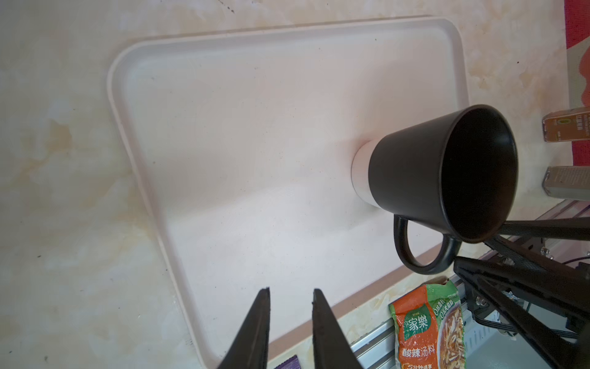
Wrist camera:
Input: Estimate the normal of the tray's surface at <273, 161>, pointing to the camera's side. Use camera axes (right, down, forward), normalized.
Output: [0.35, 0.06, -0.93]
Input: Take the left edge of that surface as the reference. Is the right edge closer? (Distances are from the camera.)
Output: nope
